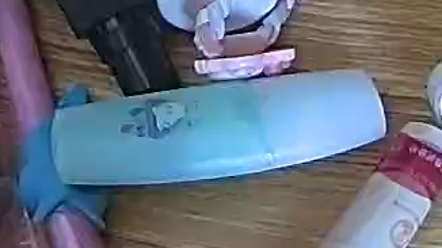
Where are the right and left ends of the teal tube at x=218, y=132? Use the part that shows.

x=382, y=102 and x=52, y=150

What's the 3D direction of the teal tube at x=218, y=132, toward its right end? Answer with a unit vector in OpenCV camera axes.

x=0.99, y=-0.15, z=0.07

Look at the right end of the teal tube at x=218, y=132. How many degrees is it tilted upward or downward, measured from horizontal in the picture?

8 degrees upward

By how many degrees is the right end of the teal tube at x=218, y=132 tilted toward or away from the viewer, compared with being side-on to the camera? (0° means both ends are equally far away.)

4 degrees away from the viewer

